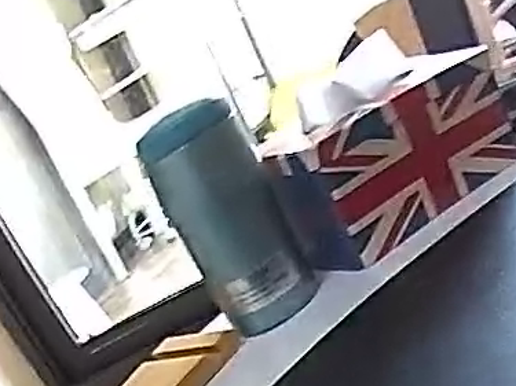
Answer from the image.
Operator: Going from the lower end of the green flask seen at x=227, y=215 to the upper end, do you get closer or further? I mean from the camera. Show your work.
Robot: Ends: upper x=179, y=107; lower x=280, y=323
Axis, lower to upper (right, down, forward): x=-0.44, y=-0.88, z=-0.18
Result: Closer.
